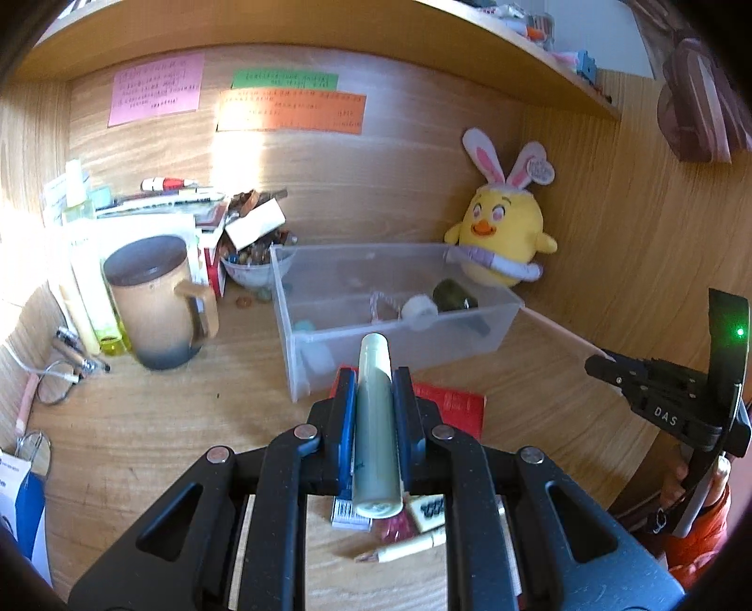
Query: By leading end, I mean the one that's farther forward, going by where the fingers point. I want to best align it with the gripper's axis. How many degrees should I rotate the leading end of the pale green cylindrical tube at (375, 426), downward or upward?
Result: turn it down by 14 degrees
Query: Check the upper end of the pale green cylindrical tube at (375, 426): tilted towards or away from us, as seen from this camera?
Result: away
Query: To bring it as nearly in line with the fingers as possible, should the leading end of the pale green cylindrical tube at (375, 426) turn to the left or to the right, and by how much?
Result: 0 degrees
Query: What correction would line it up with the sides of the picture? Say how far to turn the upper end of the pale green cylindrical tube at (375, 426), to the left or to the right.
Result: turn it right by 1 degree
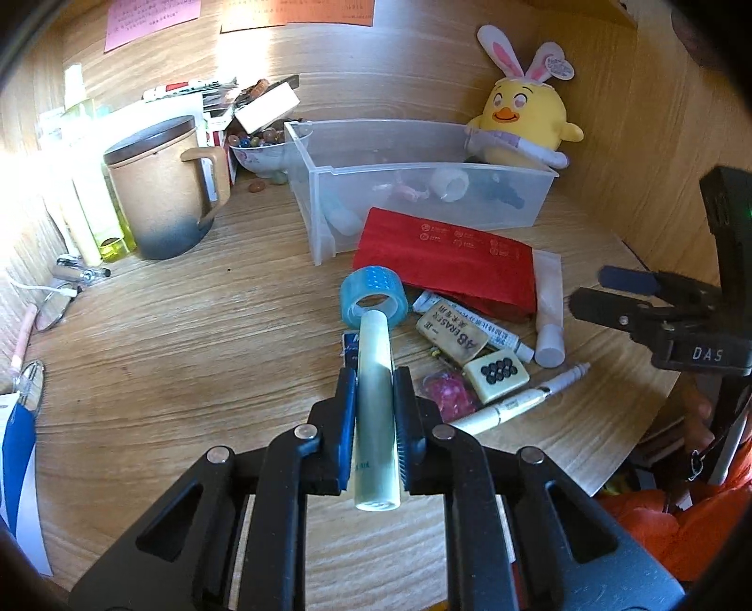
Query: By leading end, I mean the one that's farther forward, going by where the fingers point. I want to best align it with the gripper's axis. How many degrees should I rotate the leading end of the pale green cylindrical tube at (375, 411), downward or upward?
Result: turn it down by 20 degrees
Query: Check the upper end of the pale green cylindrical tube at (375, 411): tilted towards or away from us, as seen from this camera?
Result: away
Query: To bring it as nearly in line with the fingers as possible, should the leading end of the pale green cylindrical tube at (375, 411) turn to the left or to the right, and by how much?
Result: turn it right by 1 degree
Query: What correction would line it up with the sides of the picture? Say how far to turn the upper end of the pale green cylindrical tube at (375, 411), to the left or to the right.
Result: turn it right by 1 degree
